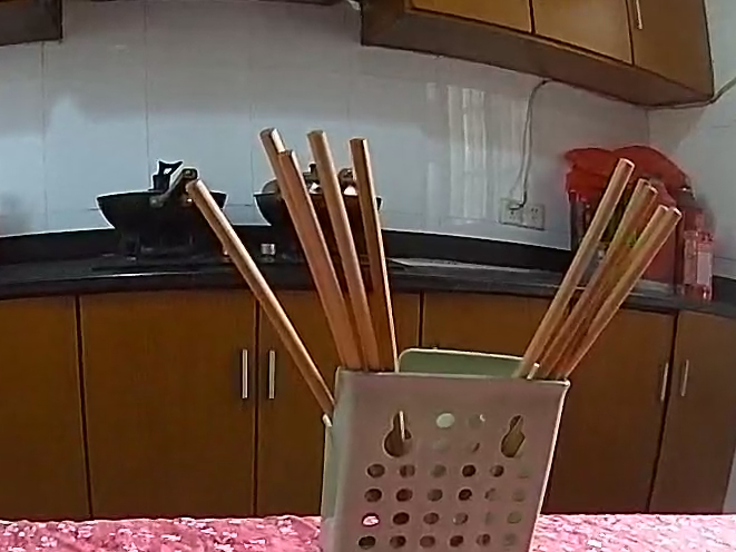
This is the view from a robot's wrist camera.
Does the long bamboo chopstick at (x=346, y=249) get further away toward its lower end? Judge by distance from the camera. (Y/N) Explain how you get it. Ends: lower (x=372, y=369); upper (x=315, y=130)
Axis, upper to lower (right, down, forward): x=0.15, y=0.82, z=0.55
Result: Y
